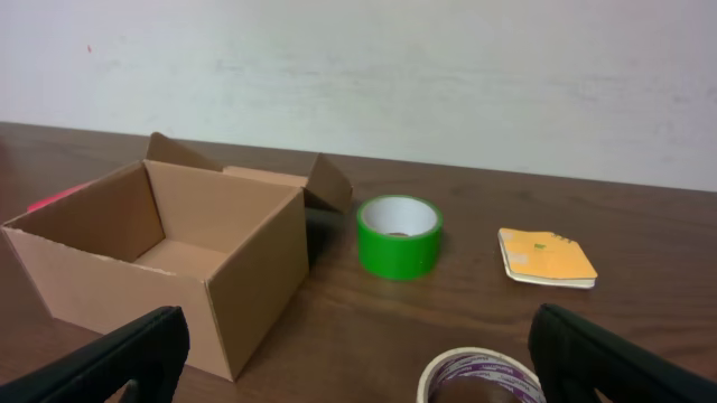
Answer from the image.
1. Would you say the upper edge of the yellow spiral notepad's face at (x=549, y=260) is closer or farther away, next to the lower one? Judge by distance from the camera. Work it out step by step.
Normal (right, down, forward): x=-0.03, y=-0.87, z=-0.50
Result: farther away
